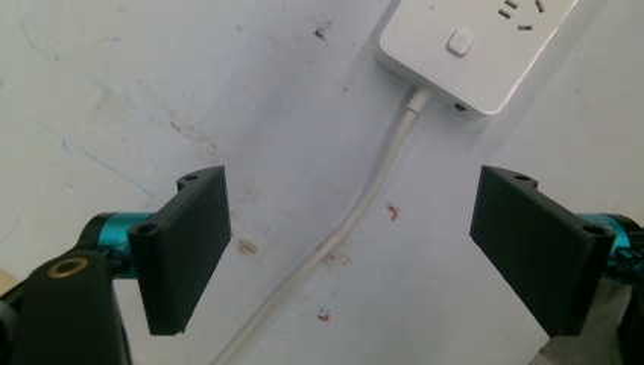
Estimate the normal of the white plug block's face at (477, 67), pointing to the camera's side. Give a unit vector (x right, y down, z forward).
[-0.09, 0.09, -0.99]
